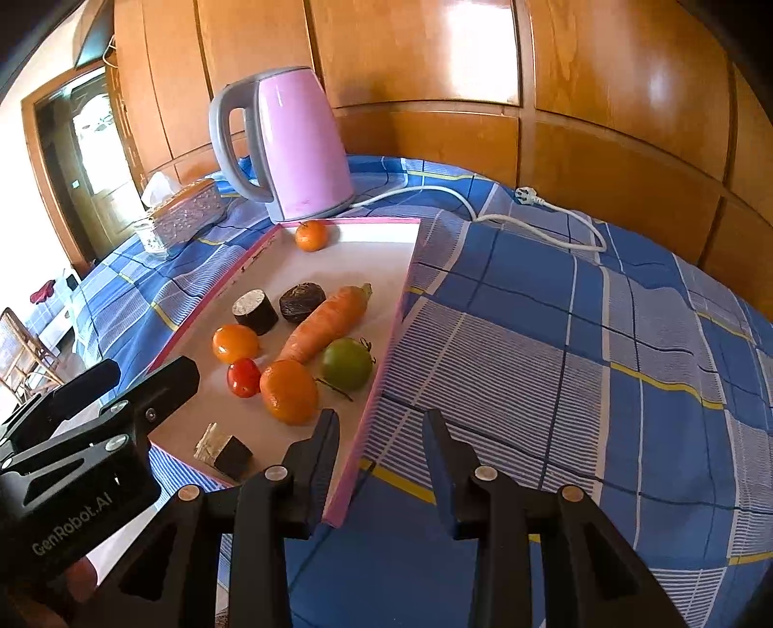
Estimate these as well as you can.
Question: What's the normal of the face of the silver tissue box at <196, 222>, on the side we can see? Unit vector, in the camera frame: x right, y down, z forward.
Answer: [0.91, 0.19, -0.36]

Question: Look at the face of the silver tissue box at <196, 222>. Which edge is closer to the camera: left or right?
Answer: The left edge

